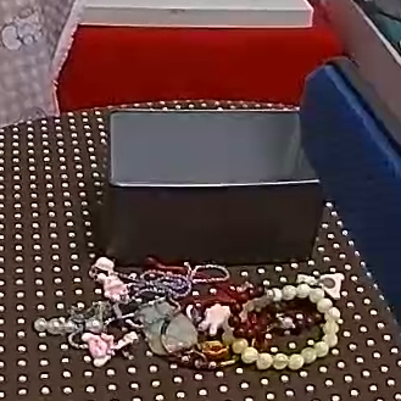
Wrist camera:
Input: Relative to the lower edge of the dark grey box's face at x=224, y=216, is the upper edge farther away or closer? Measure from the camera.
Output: Closer.
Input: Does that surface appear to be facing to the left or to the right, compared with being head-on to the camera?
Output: Right.
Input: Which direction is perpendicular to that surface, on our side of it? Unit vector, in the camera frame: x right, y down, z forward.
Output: [0.13, 0.58, -0.80]
